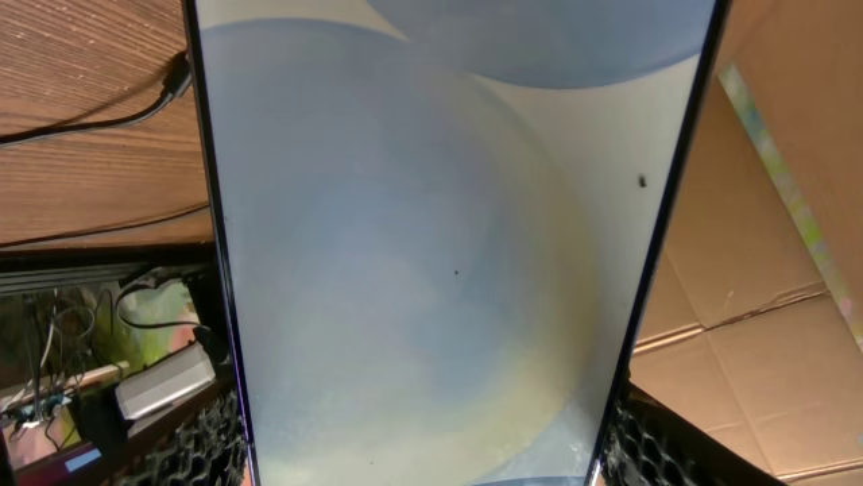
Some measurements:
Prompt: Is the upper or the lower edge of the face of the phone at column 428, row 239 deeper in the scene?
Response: lower

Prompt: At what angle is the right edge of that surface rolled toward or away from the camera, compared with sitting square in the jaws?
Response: 0 degrees

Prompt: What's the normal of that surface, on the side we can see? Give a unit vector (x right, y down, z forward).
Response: x=-0.01, y=0.36, z=-0.93

